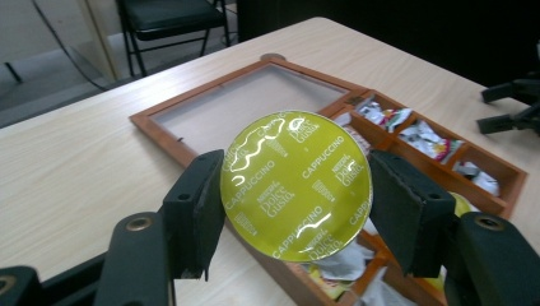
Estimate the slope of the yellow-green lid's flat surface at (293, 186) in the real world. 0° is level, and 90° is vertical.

29 degrees

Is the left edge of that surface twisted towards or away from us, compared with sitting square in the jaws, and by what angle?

Away by 3 degrees

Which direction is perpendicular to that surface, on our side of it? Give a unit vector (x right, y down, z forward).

[-0.04, -0.26, -0.97]

